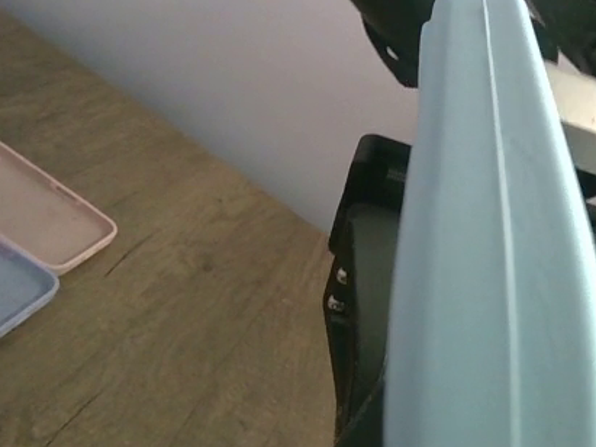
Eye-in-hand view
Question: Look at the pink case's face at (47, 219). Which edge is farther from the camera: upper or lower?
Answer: Upper

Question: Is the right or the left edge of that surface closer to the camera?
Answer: Left

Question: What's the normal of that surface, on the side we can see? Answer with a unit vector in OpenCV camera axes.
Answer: [0.49, -0.68, -0.54]

